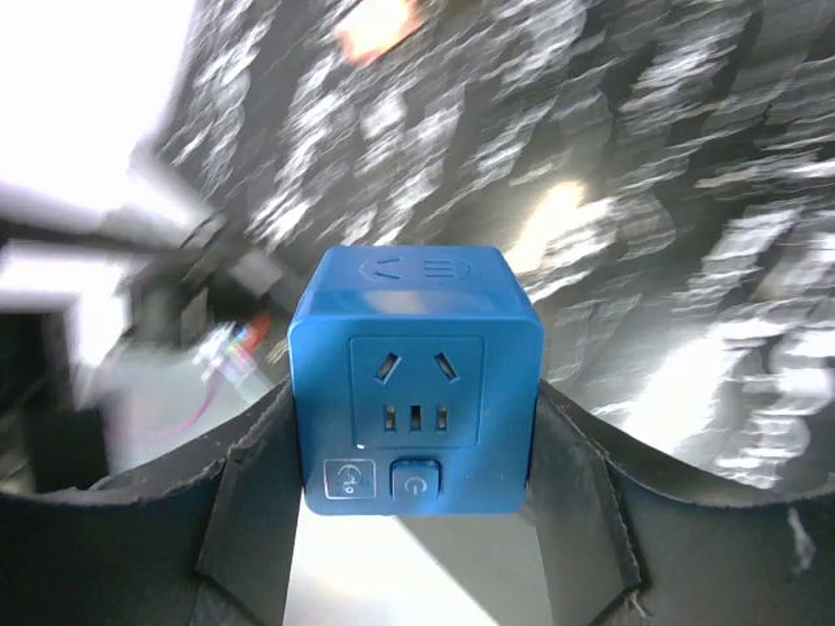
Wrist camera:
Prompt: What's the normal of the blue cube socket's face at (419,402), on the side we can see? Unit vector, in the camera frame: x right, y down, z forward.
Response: [0.00, 0.30, -0.95]

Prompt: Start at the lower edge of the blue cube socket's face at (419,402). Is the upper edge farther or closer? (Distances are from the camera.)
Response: closer

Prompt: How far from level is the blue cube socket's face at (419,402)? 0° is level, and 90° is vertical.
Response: 34 degrees

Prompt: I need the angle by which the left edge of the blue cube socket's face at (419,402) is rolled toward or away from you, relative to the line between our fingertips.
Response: toward by 1 degree

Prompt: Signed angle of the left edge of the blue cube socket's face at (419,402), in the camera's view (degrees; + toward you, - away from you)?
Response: 1

